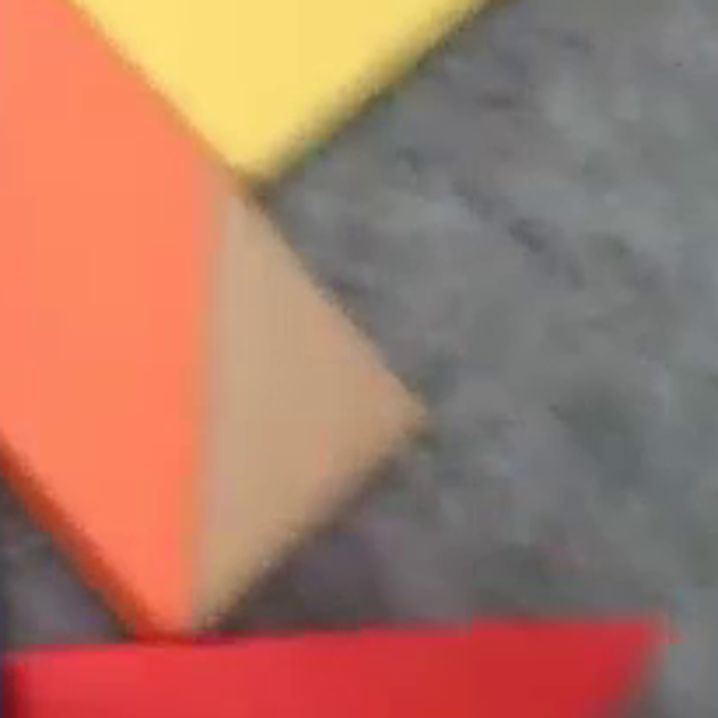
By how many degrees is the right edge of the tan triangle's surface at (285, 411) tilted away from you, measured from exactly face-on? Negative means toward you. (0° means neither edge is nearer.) 26
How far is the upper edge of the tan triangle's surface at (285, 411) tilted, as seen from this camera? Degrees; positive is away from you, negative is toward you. 15
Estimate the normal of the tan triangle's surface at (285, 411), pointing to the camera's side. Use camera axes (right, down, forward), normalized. (0.46, -0.27, -0.84)
